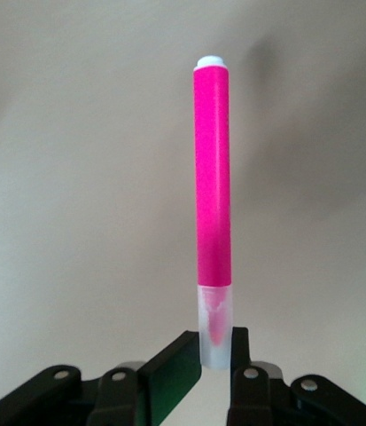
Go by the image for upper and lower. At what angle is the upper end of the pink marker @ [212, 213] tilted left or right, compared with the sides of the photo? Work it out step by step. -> Ends: upper [208, 56]; lower [216, 369]
Result: left by 1 degree
